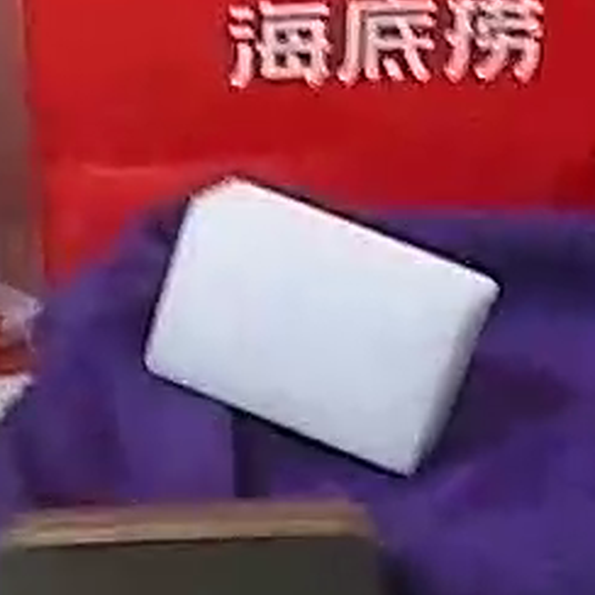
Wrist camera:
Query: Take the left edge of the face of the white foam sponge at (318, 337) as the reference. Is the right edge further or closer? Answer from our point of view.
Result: closer
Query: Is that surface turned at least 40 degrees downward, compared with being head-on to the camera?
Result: no
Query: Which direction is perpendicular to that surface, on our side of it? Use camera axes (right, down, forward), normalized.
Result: [-0.31, 0.26, -0.92]
